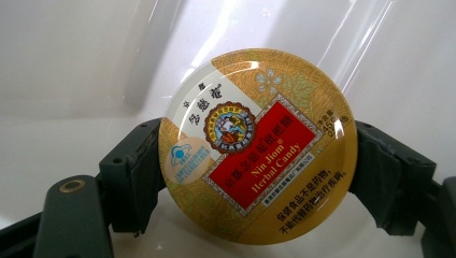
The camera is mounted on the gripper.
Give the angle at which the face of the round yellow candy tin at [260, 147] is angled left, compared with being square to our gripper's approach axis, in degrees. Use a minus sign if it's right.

3

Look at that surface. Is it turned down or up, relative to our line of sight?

Down.

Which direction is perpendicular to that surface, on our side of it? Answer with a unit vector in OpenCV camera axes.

(-0.06, 0.11, -0.99)

